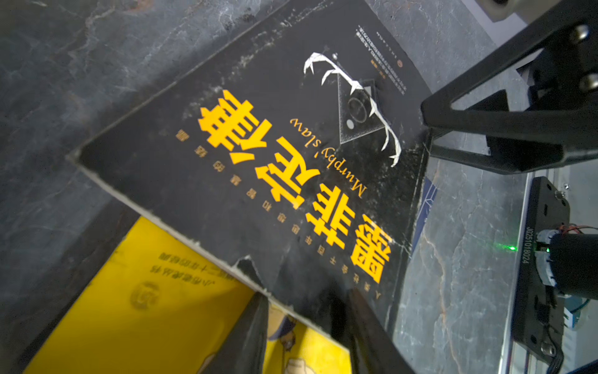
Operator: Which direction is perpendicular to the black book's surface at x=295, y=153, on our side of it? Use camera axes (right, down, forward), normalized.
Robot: x=0.47, y=-0.28, z=-0.84
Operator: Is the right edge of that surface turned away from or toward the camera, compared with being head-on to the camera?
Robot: Away from the camera.
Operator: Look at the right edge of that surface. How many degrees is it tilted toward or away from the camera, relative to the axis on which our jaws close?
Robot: 28 degrees away from the camera.
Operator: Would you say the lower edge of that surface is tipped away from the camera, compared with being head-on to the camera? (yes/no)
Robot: No.
